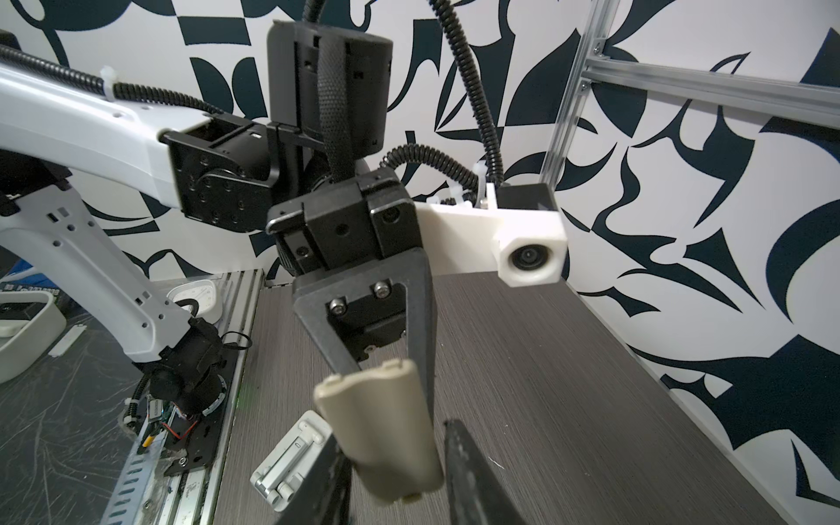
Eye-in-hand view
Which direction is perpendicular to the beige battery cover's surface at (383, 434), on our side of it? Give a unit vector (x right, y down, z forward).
(0.19, 0.42, -0.89)
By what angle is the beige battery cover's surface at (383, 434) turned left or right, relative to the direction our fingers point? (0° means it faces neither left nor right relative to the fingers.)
7 deg right.
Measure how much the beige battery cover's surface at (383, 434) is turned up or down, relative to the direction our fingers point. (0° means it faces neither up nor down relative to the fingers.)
1 deg up.
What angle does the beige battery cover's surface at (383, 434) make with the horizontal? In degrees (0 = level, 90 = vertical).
78 deg.
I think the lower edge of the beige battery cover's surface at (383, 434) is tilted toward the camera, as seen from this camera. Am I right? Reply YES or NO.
NO
